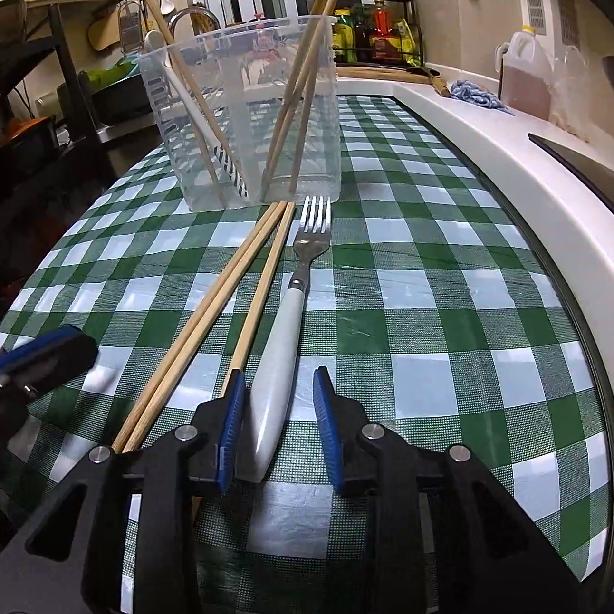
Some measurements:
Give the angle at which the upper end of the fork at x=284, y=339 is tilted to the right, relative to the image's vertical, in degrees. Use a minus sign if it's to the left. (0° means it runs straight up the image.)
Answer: 15
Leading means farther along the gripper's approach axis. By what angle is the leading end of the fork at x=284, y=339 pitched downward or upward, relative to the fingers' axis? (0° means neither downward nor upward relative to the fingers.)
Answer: 34 degrees up
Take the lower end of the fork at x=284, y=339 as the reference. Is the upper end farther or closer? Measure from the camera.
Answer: farther
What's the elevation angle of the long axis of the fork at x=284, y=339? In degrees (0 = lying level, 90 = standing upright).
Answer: 3 degrees
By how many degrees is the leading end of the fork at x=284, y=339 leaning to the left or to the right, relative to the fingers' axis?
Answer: 15 degrees right
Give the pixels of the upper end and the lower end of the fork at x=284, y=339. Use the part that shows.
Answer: x=320, y=196 and x=246, y=480
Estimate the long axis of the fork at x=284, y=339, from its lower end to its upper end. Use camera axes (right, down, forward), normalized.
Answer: [0.16, -0.73, 0.67]
